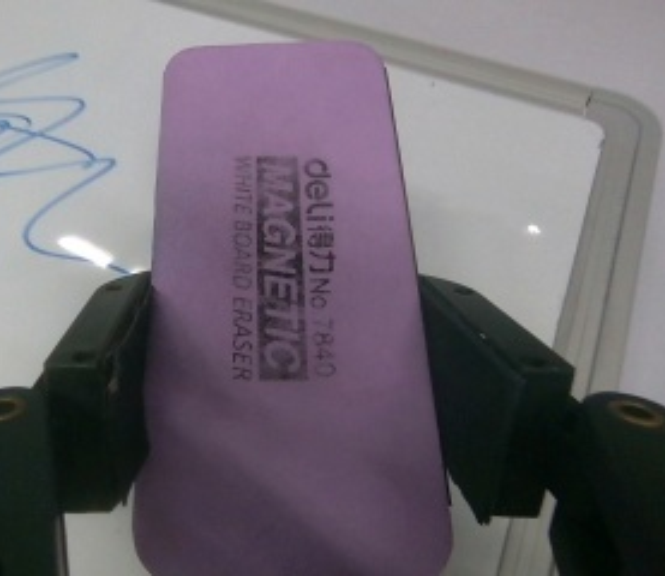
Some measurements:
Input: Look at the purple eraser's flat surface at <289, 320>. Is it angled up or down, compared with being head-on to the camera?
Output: Up.
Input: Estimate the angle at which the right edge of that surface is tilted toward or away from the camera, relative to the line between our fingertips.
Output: 4 degrees toward.
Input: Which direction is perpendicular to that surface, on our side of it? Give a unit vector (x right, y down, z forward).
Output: x=0.12, y=-0.33, z=-0.94
